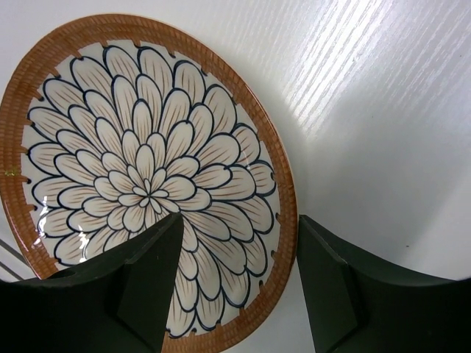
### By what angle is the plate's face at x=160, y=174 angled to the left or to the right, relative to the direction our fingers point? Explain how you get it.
Normal (right, down, forward): x=-0.34, y=0.23, z=-0.91
Fingers: x=0.00, y=-0.75, z=0.67
Result: 23° left

